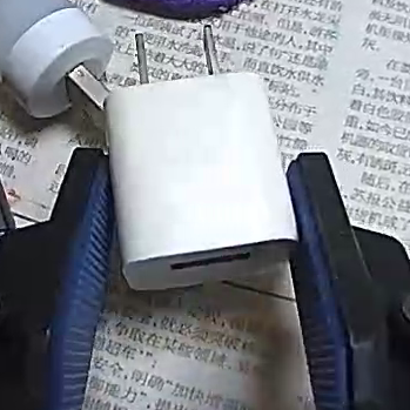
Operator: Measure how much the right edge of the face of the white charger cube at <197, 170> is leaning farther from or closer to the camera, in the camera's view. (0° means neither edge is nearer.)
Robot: farther from the camera by 1°
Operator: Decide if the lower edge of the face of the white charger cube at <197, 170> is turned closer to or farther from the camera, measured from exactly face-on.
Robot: closer to the camera
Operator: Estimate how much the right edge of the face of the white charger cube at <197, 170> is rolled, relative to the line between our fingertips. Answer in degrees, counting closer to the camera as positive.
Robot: 0
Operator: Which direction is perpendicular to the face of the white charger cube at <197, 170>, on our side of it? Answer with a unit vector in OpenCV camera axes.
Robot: x=0.02, y=-0.27, z=-0.96
